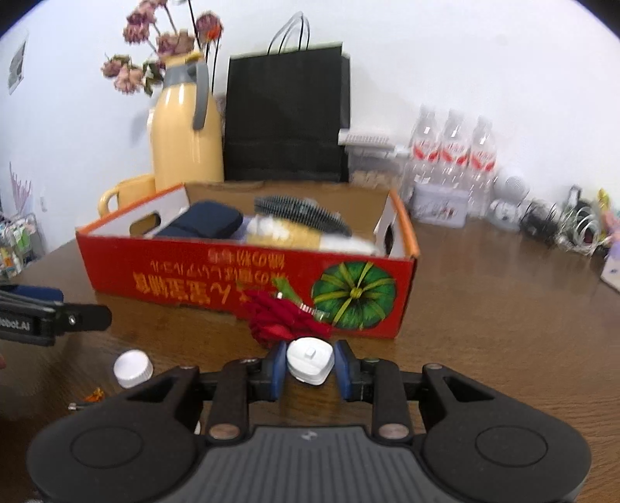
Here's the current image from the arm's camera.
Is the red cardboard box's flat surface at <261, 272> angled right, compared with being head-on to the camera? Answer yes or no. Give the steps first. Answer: Normal (right, down, forward): [-0.19, 0.45, -0.88]
Result: no
